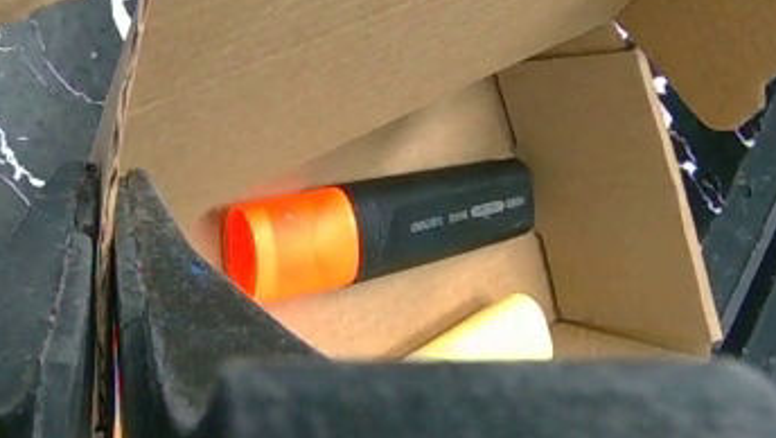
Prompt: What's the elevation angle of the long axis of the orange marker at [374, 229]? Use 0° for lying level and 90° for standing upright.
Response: 2 degrees

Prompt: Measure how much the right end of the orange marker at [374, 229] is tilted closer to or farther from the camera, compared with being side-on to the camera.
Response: 41 degrees farther from the camera

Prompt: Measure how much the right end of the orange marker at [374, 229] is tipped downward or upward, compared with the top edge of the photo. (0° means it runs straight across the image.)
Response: 14 degrees upward

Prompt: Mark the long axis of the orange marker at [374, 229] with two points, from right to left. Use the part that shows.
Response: [534, 189] and [223, 266]

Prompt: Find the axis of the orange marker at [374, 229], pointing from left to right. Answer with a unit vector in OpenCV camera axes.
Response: (0.73, -0.19, 0.66)

